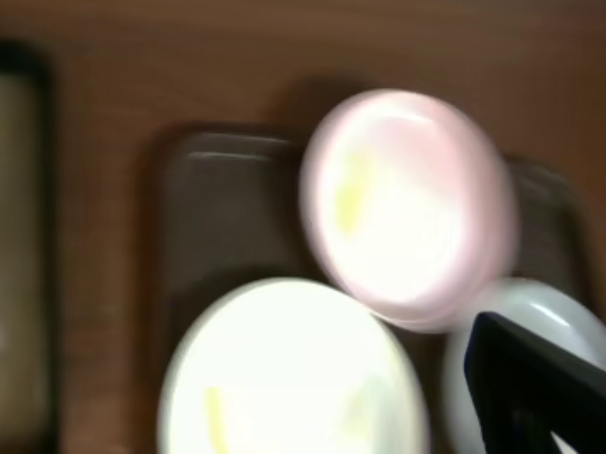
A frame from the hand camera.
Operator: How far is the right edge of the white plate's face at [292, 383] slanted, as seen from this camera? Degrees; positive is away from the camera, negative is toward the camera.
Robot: 27
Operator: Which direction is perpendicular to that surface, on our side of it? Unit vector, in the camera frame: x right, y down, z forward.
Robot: (0.47, -0.18, -0.86)
